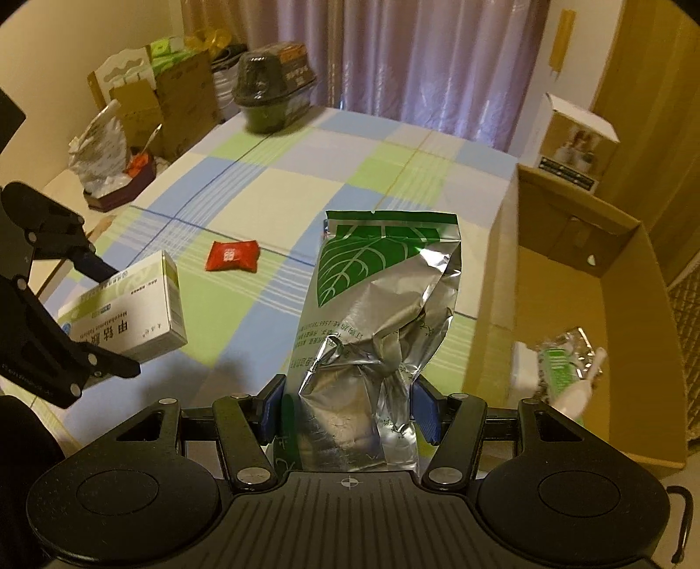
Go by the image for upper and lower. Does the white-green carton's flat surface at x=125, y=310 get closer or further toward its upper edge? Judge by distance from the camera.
further
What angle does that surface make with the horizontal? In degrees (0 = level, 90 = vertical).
10 degrees
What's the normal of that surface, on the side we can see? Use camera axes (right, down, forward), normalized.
x=-0.05, y=-0.48, z=-0.88
